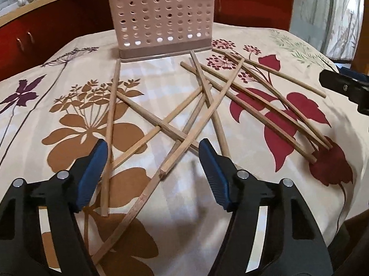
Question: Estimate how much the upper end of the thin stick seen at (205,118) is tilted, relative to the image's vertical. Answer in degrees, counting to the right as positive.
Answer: 36

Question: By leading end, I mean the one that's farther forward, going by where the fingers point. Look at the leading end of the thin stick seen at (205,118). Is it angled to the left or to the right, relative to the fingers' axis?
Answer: Right.

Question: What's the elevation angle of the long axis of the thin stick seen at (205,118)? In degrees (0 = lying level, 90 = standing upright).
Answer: 1°.

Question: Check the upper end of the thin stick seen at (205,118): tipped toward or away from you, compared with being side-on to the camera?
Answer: Away.

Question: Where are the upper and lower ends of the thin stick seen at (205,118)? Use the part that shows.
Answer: (243,59) and (160,174)

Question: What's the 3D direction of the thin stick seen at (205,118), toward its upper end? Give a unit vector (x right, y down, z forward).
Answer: [0.54, -0.67, 0.51]

